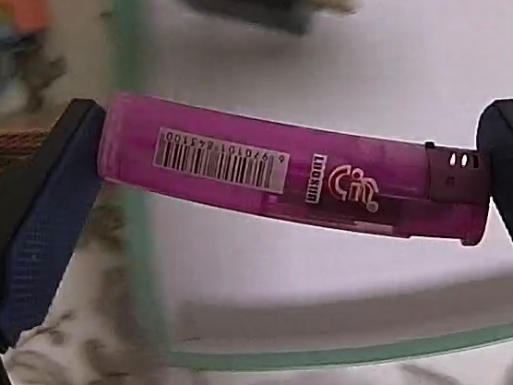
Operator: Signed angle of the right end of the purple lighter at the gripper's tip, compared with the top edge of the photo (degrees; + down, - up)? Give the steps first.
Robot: Ends: right 489,204; left 103,128
Result: 11
